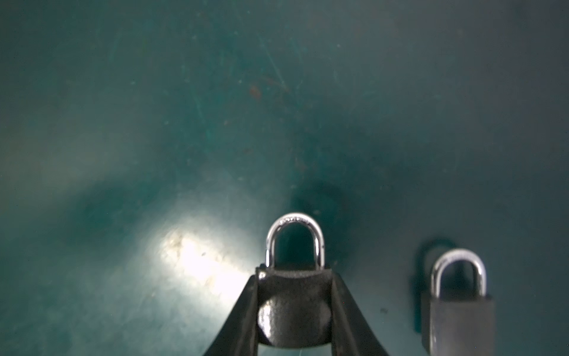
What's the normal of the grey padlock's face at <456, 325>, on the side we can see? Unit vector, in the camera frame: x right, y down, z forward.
(-0.17, 0.07, -0.98)
